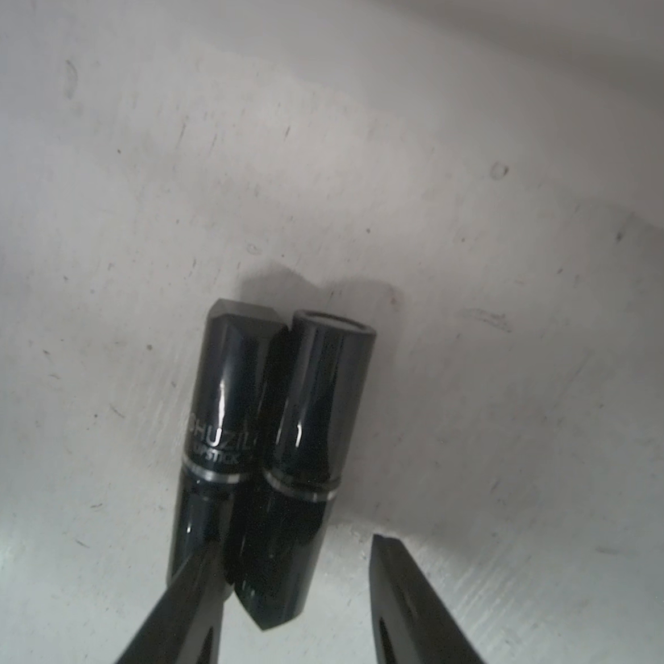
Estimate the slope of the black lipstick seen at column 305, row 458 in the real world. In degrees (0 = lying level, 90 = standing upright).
3 deg
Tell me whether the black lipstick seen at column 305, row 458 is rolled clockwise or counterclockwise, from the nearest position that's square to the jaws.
clockwise
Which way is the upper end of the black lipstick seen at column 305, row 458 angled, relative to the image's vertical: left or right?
right
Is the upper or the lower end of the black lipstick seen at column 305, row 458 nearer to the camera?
upper
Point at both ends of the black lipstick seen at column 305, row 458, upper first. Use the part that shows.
column 343, row 317 and column 259, row 627
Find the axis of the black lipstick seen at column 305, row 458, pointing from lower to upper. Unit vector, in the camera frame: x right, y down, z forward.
x=0.27, y=-0.96, z=-0.11
